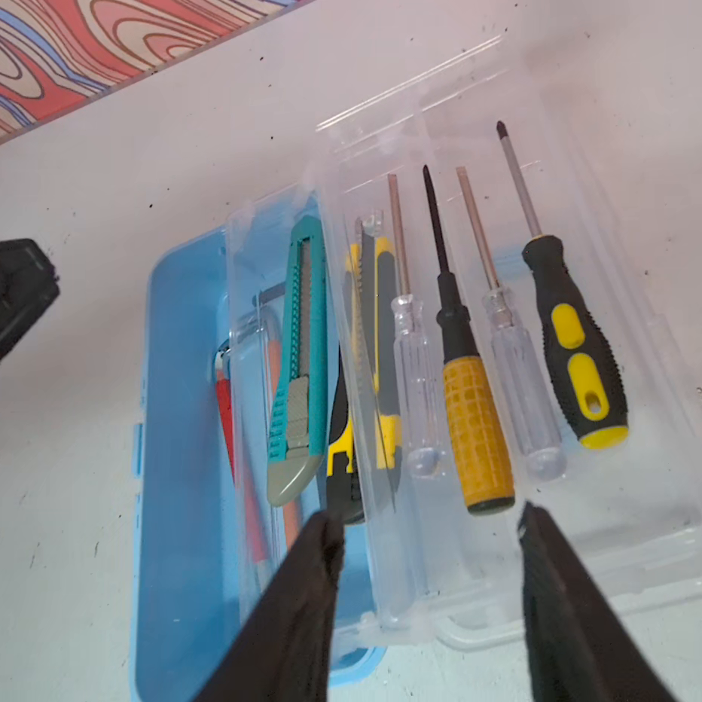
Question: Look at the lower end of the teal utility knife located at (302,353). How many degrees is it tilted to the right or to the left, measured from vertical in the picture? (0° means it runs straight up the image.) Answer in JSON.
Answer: {"direction": "left", "degrees": 3}

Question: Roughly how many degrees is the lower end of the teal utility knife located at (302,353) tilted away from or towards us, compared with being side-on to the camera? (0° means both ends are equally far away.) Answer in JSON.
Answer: {"direction": "towards", "degrees": 23}

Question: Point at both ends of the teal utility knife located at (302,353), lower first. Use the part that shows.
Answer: (293,506) and (309,216)

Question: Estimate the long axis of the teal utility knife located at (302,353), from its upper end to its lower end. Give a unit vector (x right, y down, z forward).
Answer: x=0.01, y=0.93, z=-0.37

